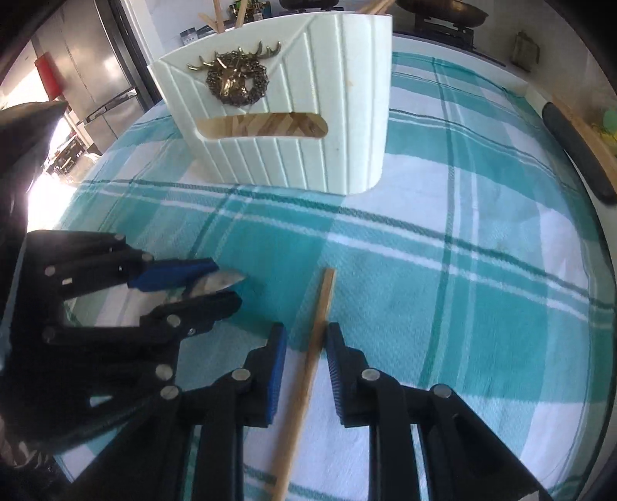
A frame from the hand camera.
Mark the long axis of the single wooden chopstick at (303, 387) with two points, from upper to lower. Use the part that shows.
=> (332, 268) and (270, 500)
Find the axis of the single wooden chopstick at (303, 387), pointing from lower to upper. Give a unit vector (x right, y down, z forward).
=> (0.23, -0.86, 0.46)
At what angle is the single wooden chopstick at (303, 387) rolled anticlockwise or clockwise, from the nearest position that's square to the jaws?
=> clockwise by 18°
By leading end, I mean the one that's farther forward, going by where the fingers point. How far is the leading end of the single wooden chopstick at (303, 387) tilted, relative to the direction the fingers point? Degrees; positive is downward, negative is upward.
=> -51
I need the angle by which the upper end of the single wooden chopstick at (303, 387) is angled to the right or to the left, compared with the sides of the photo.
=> to the right by 15°
